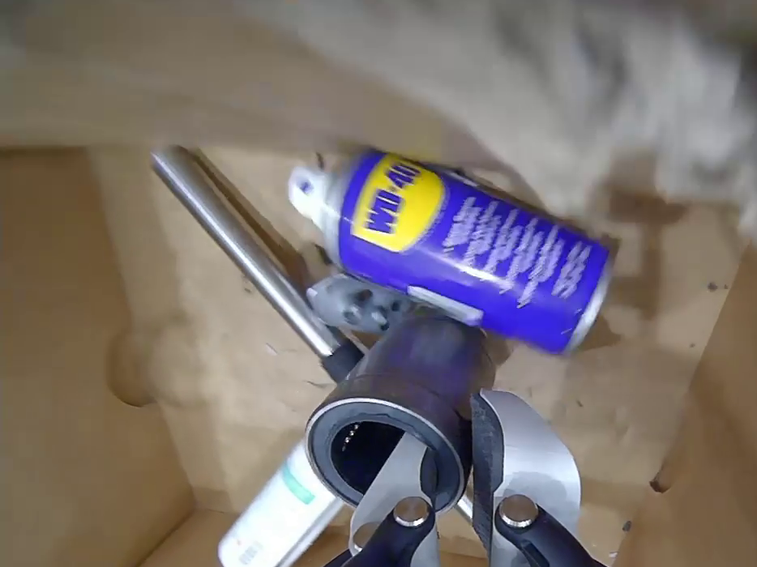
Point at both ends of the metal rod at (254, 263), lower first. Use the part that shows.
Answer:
(332, 354) and (159, 148)
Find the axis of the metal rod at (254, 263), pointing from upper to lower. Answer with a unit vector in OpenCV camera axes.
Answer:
[0.60, 0.77, -0.22]
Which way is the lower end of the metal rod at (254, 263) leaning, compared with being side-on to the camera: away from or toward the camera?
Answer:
Toward.
